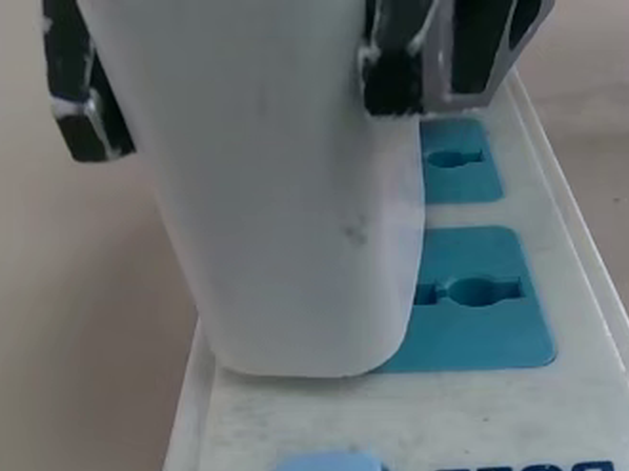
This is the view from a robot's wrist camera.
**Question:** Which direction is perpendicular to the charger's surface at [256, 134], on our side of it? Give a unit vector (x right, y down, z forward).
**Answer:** [-0.07, 0.58, -0.81]

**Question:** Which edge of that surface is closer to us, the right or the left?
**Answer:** Right.

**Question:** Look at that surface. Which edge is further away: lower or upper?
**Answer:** Lower.

